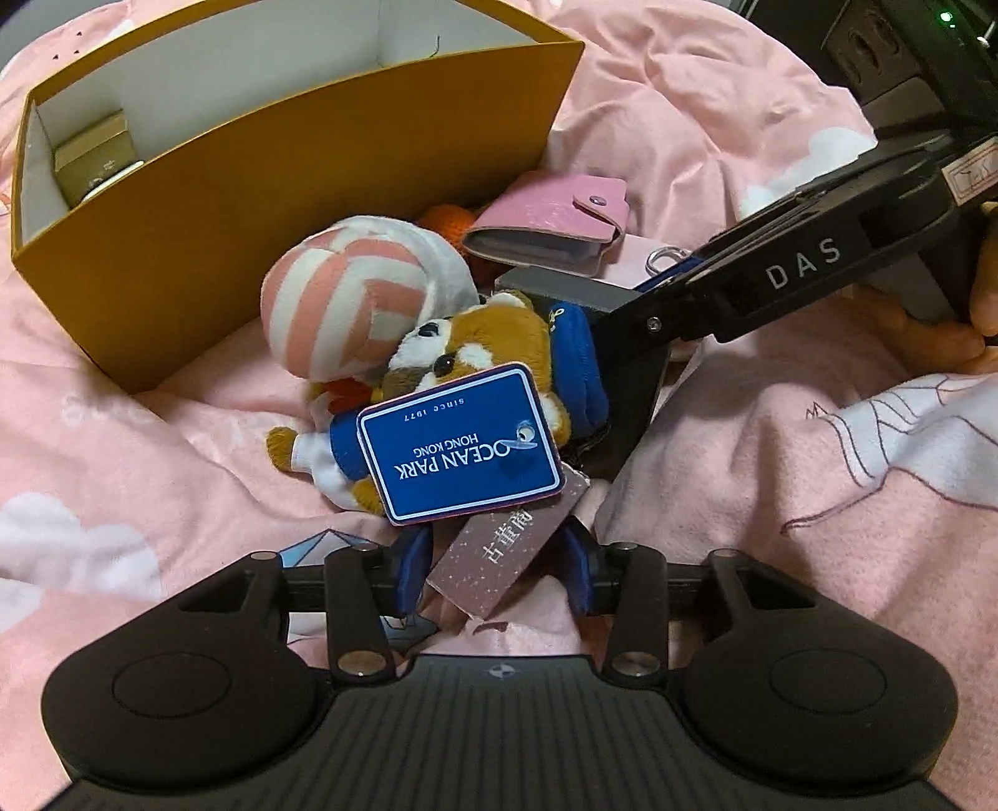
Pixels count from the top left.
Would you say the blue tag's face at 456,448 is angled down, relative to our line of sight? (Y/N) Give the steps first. Normal (right, down, forward): (-0.21, 0.08, -0.97)
Result: Y
